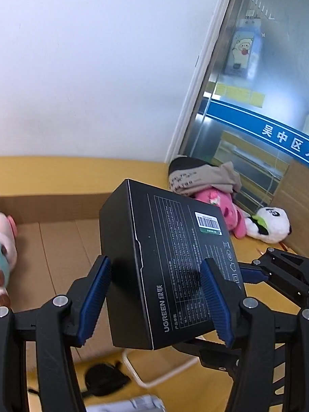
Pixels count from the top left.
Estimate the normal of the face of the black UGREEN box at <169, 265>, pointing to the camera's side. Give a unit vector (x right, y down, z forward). [0.57, -0.42, -0.71]
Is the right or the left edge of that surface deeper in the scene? The right edge.
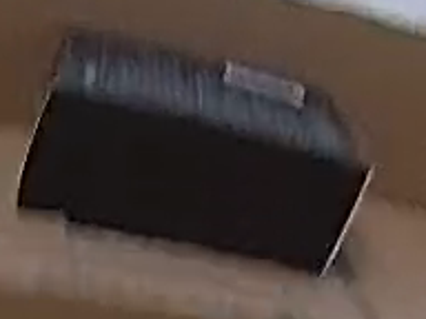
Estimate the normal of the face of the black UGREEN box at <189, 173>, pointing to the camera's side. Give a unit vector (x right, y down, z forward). [0.07, 0.22, -0.97]
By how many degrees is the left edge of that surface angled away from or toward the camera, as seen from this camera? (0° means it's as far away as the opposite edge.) Toward the camera by 4 degrees.
